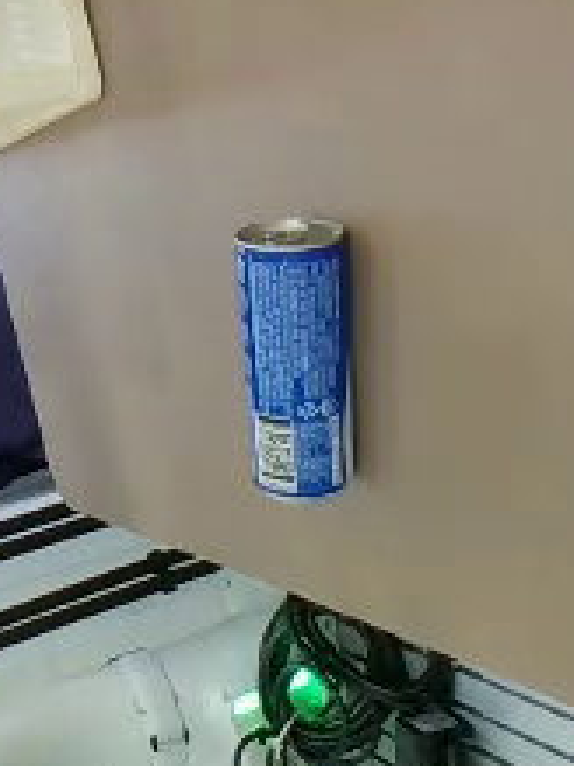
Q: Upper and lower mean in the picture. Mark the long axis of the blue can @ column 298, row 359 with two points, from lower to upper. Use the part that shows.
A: column 309, row 499 and column 287, row 219
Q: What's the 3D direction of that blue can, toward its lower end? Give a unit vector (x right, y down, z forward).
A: x=0.07, y=0.93, z=0.36
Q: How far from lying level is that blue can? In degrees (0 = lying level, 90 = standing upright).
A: 1 deg.
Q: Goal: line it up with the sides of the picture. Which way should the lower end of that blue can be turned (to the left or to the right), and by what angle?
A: Turn it left by 4 deg.
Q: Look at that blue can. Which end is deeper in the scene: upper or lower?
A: Lower.
